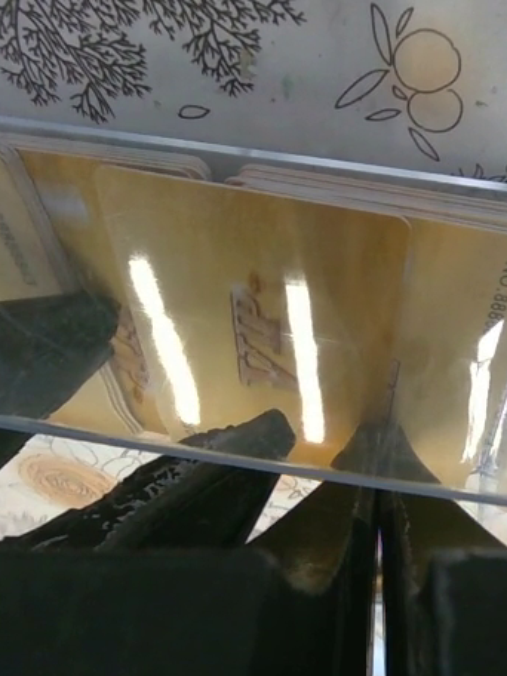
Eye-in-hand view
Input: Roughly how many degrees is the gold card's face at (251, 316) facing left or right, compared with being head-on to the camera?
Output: left by 21°
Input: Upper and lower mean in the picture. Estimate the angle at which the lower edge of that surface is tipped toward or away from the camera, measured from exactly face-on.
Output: away by 31°
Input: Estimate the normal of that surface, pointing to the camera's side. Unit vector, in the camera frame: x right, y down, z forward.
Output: x=-0.31, y=0.52, z=-0.80
